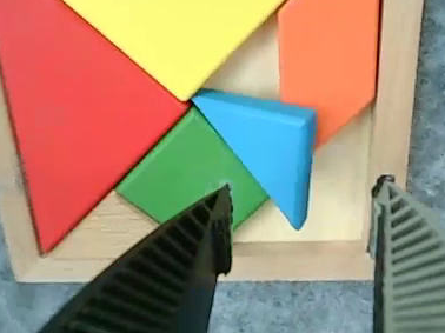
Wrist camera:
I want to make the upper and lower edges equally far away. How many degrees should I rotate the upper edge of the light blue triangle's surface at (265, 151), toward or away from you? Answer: turn it 31 deg away from me
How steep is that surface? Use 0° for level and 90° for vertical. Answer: 18 deg
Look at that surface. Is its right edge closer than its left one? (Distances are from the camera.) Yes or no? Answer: yes
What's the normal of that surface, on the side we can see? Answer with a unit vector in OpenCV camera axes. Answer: (-0.39, 0.51, -0.77)
